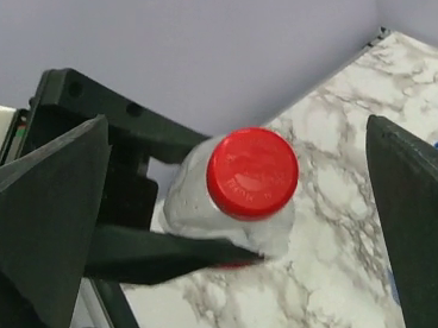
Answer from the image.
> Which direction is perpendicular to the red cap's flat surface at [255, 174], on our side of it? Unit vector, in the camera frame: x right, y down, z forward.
[-0.10, -0.31, -0.95]
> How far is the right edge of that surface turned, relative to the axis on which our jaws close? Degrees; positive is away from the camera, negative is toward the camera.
-1
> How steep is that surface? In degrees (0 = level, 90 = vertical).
25 degrees
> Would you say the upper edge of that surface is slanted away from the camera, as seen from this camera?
yes
